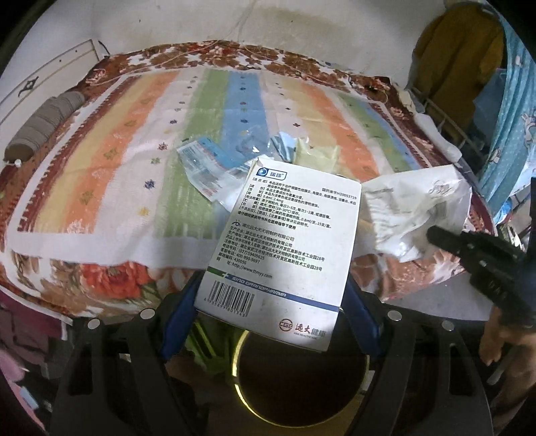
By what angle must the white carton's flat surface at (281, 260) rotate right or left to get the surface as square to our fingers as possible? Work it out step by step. Normal (right, down, forward): [-0.07, -0.43, -0.90]
Fingers: [0.00, -0.25, 0.97]
Result: Turn it 5° right.
